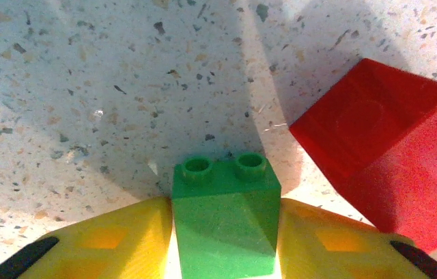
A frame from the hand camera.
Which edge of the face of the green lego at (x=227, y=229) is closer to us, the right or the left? Left.
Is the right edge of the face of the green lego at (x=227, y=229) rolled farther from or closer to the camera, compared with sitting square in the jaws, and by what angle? Farther by 7 degrees.
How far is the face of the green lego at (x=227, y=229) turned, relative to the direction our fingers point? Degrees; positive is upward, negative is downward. 4
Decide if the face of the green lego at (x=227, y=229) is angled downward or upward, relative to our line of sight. Down.
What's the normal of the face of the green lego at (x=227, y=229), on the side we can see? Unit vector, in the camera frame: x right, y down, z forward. [0.10, 0.47, -0.88]
